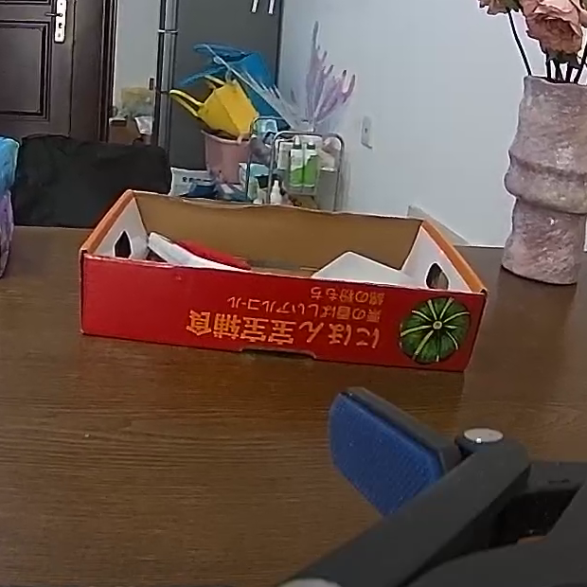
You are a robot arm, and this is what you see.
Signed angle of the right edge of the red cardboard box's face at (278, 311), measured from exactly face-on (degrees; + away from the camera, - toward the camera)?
2
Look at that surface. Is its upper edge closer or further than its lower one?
Closer
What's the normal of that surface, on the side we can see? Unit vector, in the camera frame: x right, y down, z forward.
[0.05, 0.41, -0.91]
